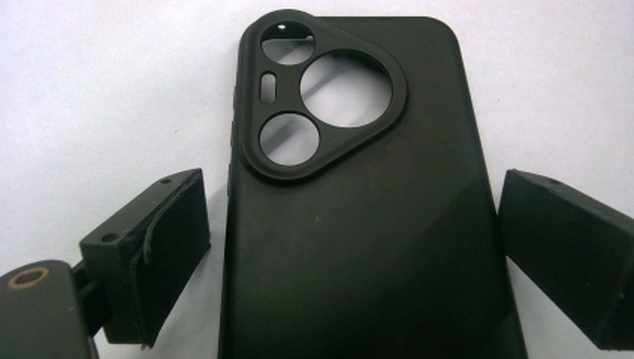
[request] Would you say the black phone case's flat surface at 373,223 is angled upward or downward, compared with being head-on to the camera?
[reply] Up
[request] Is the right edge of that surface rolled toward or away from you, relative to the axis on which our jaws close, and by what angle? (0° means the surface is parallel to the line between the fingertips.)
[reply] 1 deg away
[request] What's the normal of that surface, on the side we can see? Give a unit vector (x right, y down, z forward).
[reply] x=0.02, y=-0.34, z=-0.94
